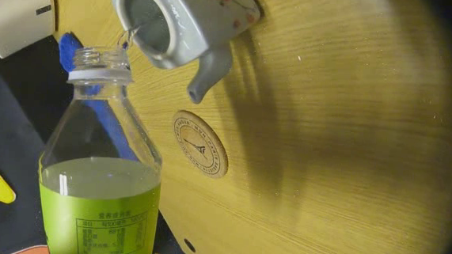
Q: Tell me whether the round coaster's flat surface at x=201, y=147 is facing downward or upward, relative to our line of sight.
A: Downward
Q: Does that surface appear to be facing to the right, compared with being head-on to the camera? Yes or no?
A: No
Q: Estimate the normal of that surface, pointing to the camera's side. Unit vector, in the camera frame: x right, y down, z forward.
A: x=-0.66, y=0.52, z=-0.55
